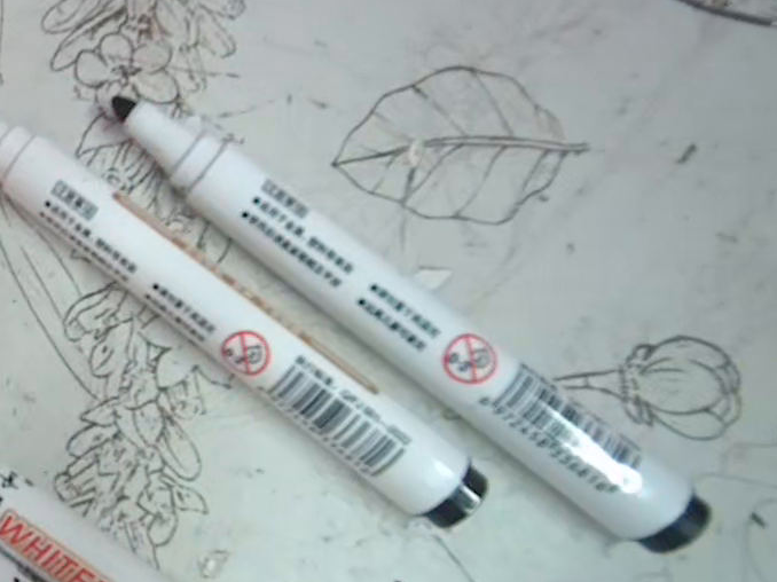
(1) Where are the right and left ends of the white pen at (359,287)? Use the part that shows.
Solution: (689,542) and (114,97)
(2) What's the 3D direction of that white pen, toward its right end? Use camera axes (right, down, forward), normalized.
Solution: x=0.75, y=0.64, z=0.18
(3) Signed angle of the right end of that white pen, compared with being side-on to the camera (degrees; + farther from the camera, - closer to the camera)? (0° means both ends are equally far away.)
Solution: 10
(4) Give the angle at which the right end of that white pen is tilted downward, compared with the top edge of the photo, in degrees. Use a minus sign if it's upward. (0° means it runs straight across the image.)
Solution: 38
